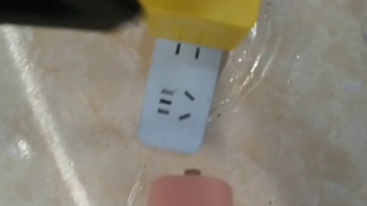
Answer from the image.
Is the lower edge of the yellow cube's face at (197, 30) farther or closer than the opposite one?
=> Farther.
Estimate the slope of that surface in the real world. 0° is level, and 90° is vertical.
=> 90 deg.
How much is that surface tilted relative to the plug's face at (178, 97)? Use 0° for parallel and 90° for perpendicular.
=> 90 deg.
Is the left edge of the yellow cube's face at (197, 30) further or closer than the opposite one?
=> Further.
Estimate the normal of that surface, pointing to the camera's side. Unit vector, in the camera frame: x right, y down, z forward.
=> x=-0.19, y=0.98, z=-0.04
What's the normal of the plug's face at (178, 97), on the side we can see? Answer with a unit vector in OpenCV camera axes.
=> x=0.00, y=-0.05, z=-1.00
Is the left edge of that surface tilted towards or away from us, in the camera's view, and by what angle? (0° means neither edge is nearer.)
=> Away by 1 deg.
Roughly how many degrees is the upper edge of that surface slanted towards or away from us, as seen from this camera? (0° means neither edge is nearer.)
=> Away by 4 deg.
